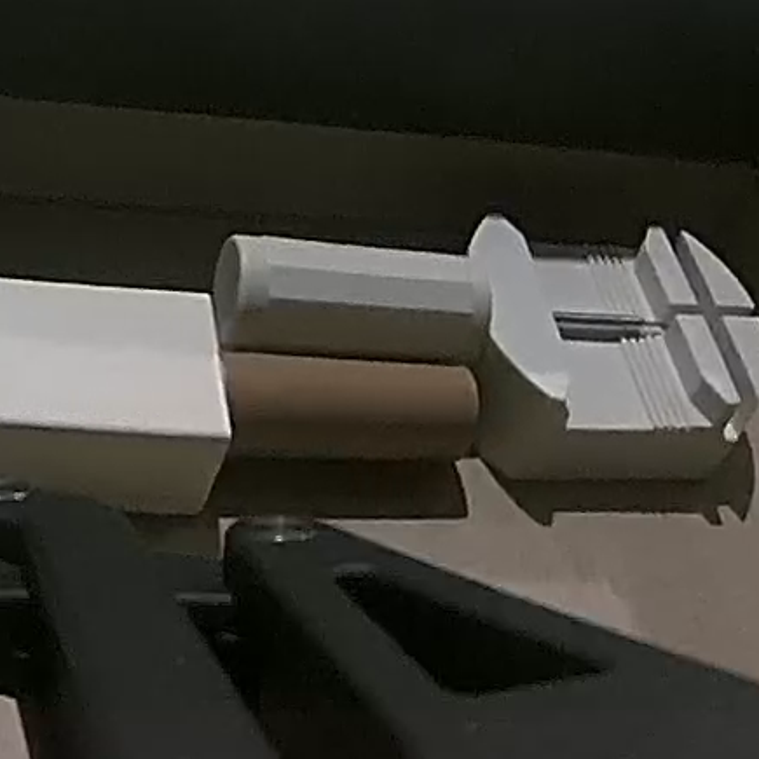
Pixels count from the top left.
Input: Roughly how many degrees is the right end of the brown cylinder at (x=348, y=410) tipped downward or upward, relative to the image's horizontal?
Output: 2° down.
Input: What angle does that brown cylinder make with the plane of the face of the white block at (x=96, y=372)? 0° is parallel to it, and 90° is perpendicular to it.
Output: 1°.
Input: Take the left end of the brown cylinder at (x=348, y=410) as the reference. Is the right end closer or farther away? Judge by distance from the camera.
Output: Farther away.
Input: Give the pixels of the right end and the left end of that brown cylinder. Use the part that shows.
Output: (x=477, y=413) and (x=218, y=406)
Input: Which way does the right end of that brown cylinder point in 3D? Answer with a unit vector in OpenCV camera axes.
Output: [0.94, 0.04, 0.35]
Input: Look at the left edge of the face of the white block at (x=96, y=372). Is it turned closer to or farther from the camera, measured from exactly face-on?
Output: Closer.
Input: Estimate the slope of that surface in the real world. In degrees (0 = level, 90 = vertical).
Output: 0°.
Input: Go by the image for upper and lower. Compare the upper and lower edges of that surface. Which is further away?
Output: Upper.
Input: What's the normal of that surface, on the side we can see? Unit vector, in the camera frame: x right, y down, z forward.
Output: [0.31, -0.66, -0.69]
